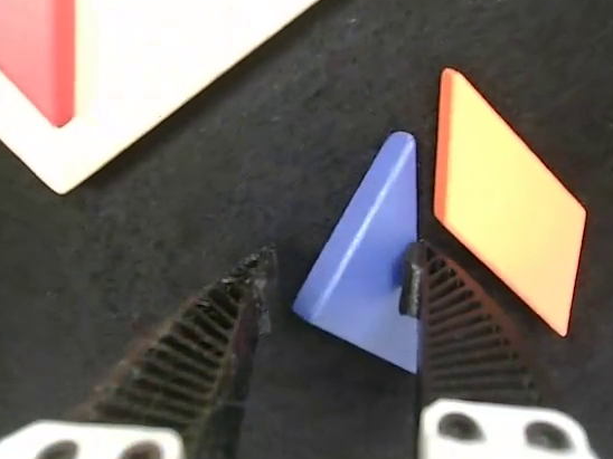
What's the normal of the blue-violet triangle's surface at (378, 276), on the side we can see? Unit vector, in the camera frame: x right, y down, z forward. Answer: (0.37, 0.38, -0.85)
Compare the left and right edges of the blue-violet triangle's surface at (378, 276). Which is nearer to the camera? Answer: the left edge
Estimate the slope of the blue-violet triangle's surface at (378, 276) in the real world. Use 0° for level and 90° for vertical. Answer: 18°
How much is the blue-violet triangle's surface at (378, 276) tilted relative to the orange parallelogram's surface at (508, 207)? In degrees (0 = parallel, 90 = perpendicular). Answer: 10°
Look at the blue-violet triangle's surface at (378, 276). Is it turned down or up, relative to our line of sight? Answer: down
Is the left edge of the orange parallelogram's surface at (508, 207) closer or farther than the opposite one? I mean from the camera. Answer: closer
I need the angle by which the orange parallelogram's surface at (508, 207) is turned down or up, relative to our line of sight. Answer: 19° down
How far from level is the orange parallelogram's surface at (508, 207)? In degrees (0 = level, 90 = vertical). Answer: 12°
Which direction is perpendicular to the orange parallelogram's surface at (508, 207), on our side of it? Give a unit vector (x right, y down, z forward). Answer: (0.24, 0.31, -0.92)
